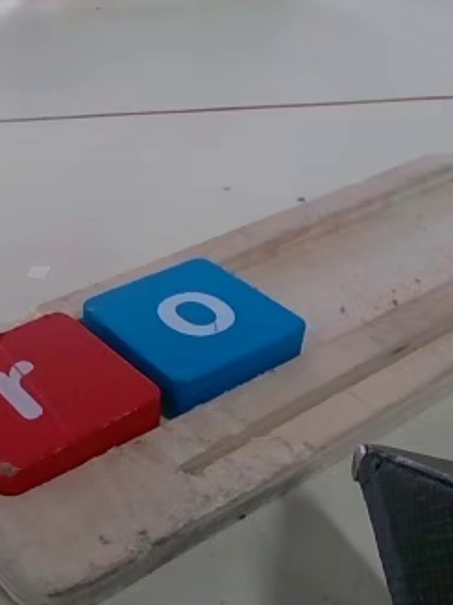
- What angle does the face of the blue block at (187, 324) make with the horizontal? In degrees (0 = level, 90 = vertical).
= 2°
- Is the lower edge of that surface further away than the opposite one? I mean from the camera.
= no
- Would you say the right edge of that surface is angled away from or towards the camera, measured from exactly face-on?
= away from the camera
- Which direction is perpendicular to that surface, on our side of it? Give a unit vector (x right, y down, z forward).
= (0.13, -0.83, -0.54)
